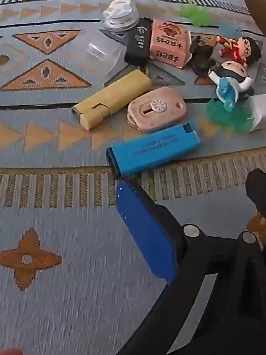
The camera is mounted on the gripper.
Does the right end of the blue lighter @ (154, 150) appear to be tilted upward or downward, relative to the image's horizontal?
Up
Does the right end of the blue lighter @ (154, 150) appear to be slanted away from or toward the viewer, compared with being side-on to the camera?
Away
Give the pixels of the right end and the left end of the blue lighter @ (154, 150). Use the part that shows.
(197, 133) and (108, 165)
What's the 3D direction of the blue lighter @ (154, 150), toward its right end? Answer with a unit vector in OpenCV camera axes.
x=0.89, y=-0.28, z=0.36
